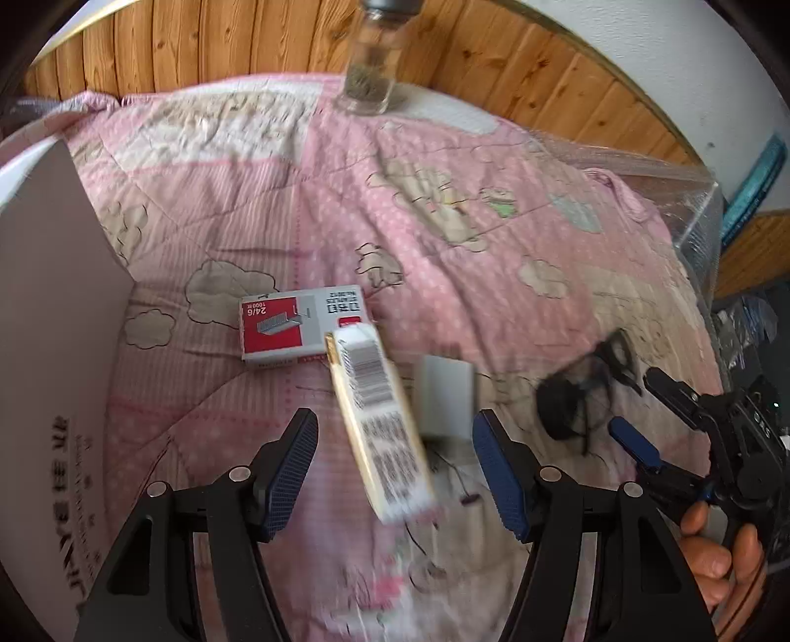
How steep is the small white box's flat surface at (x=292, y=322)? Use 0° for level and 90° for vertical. 1°.
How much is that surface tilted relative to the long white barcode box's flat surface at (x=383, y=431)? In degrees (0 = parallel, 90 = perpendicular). 5°.
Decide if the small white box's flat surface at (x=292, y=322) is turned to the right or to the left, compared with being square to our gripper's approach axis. To the right.
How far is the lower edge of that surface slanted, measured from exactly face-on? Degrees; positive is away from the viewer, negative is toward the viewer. -27
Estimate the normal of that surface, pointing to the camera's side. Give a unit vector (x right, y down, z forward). [0.27, -0.45, -0.85]
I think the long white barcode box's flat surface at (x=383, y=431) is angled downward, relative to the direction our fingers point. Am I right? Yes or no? No.
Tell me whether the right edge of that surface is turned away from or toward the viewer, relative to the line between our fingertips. Away from the viewer.
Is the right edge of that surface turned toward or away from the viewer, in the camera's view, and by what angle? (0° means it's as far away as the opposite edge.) 9° away from the viewer.
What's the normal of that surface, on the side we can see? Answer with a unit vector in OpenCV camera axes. [0.18, -0.46, -0.87]
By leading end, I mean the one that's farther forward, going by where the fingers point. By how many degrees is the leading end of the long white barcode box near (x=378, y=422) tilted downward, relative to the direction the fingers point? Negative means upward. -52
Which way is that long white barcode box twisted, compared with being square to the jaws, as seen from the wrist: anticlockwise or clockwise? Anticlockwise.
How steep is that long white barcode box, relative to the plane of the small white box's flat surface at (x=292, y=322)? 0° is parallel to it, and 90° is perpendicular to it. 2°.
